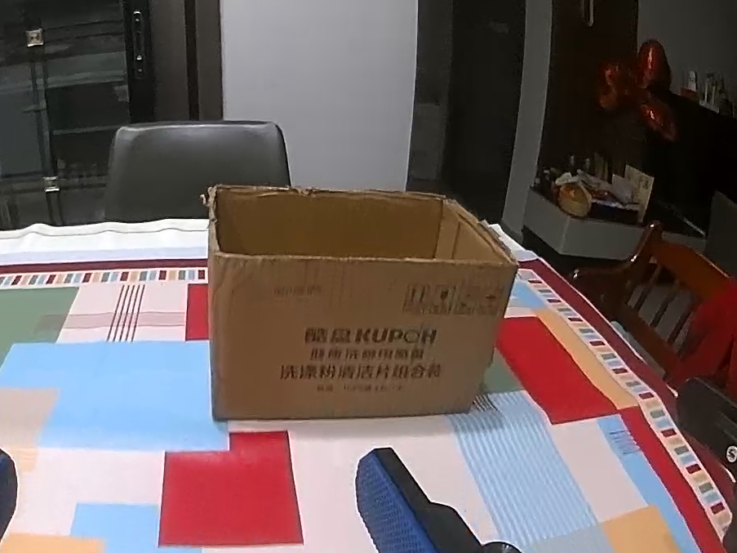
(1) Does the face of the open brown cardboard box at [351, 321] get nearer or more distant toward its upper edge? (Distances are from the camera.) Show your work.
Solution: Normal (right, down, forward): [0.24, 0.49, -0.84]
Result: Nearer.
